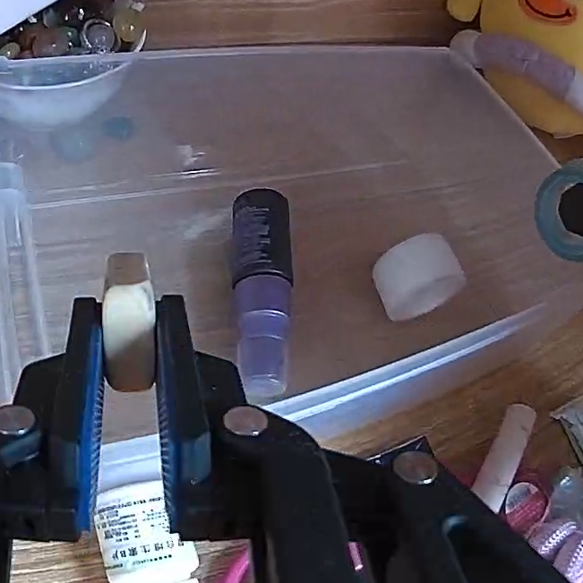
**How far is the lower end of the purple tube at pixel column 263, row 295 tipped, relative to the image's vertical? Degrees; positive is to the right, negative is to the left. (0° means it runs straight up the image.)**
1

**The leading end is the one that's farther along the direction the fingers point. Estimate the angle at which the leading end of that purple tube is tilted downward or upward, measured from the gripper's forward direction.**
40 deg up

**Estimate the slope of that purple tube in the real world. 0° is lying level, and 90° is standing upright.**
9 deg

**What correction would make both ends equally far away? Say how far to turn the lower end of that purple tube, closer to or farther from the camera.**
Turn it 24 deg farther from the camera

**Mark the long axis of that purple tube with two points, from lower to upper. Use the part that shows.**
column 262, row 401 and column 260, row 188

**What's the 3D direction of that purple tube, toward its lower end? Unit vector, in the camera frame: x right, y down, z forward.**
x=0.04, y=0.92, z=-0.40

